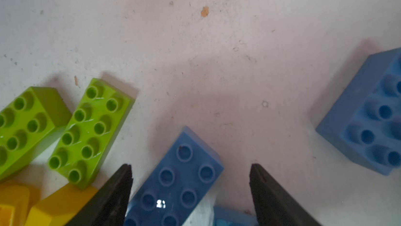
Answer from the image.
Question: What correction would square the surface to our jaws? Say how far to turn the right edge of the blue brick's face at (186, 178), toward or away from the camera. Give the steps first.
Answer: Normal (right, down, forward): (0.02, 0.11, -0.99)
Line between the fingertips: (1.00, -0.01, 0.08)
Result: turn it away from the camera by 3°

